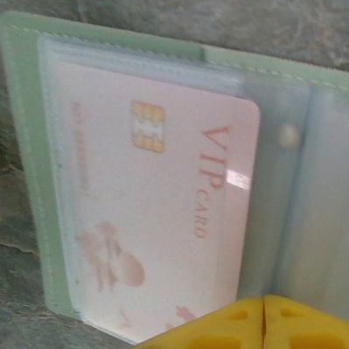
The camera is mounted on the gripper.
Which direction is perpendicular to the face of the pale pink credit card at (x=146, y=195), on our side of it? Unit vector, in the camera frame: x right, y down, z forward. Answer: (-0.56, 0.32, -0.76)
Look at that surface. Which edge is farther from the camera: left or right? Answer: left
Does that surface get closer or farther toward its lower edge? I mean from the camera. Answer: farther
